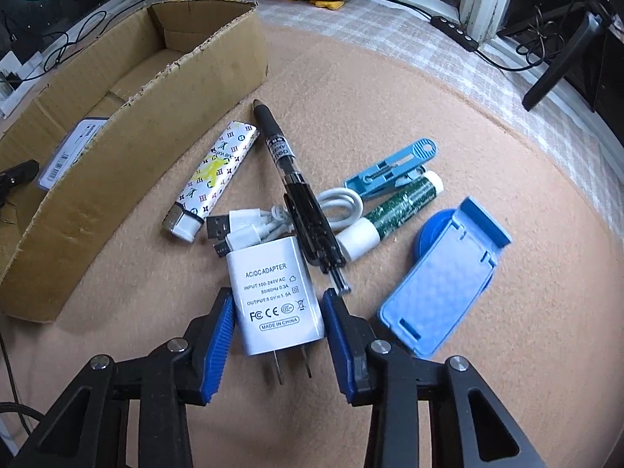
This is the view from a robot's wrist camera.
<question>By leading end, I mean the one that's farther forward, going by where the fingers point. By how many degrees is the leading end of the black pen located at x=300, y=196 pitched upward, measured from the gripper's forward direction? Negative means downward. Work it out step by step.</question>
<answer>Ends: upper x=255, y=99; lower x=342, y=295
Axis, lower to upper (right, down, forward): x=-0.35, y=-0.82, z=0.45
Fingers: x=-0.12, y=-0.28, z=0.95
Result: 43</answer>
